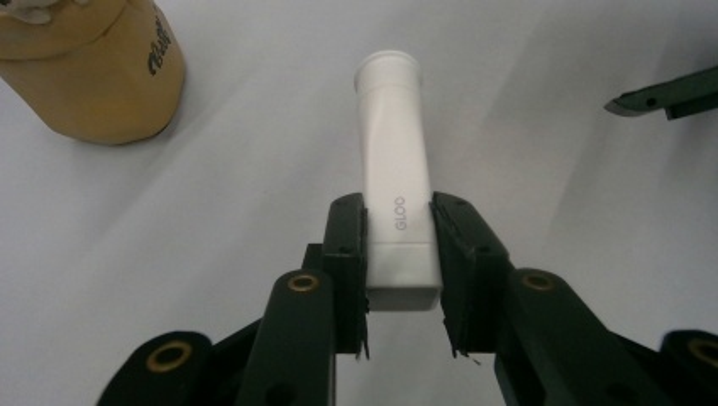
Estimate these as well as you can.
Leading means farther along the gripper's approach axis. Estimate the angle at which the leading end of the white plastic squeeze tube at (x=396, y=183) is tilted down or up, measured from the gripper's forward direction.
Up by 47 deg
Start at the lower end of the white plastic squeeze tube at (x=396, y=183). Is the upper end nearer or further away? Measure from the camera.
Further away
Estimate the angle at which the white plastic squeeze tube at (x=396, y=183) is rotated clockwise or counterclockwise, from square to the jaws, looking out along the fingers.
Counterclockwise by 4 deg
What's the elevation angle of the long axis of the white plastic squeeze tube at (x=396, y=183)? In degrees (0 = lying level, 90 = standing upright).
2 deg
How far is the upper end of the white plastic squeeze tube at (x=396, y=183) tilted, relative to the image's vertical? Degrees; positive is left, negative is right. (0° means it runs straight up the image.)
6
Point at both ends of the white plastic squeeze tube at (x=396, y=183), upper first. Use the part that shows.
(x=381, y=51) and (x=409, y=311)
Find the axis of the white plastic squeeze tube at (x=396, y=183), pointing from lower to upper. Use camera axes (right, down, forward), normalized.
(-0.05, -0.90, 0.43)
